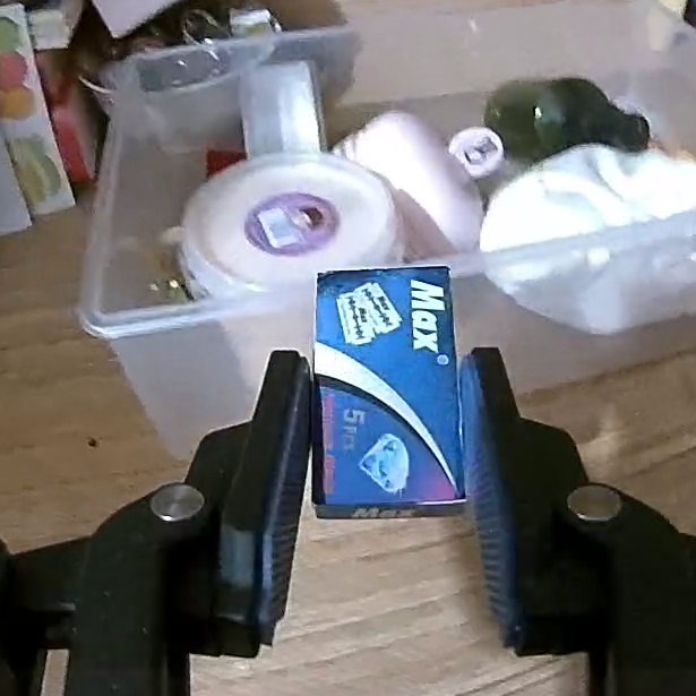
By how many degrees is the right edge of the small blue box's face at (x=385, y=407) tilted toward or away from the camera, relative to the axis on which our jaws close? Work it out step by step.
Normal (right, down, forward): [-0.09, -0.38, -0.92]
Line between the fingertips: [1.00, 0.01, -0.05]
Result: Toward by 3 degrees.
